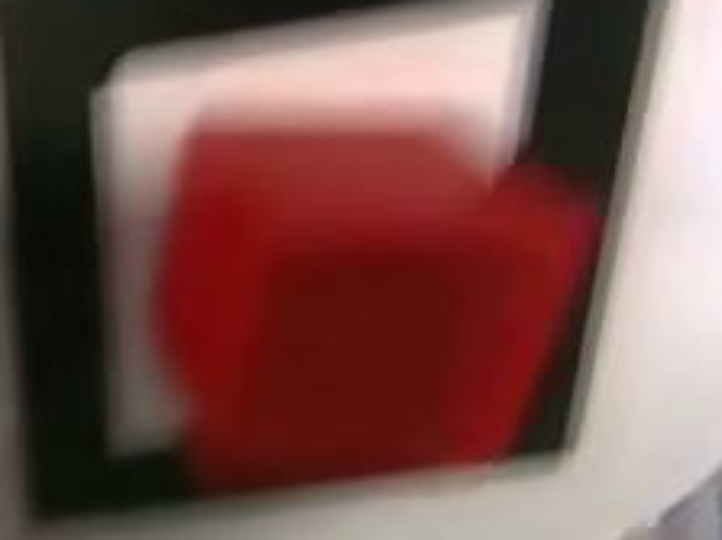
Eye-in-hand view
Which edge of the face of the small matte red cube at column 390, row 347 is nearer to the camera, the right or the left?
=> left
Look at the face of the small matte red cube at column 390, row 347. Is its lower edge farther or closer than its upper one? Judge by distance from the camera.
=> farther
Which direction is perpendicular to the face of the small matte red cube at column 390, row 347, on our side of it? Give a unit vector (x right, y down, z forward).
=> [0.33, 0.44, -0.84]
